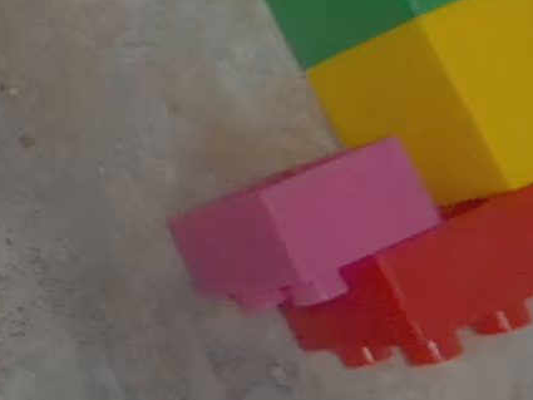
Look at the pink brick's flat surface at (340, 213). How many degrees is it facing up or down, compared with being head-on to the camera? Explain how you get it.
Normal (right, down, forward): [0.56, -0.18, -0.81]
Result: up by 12 deg

